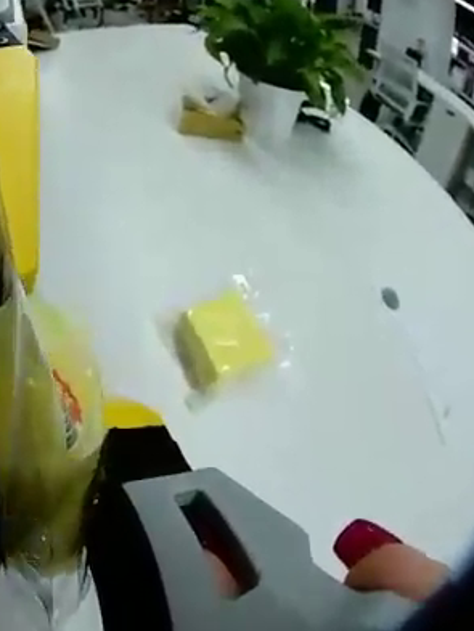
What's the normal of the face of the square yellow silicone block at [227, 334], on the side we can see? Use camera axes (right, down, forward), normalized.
(0.32, -0.53, -0.79)
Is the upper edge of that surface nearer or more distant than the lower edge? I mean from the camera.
more distant
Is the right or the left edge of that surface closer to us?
left
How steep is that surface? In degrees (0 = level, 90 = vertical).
1°
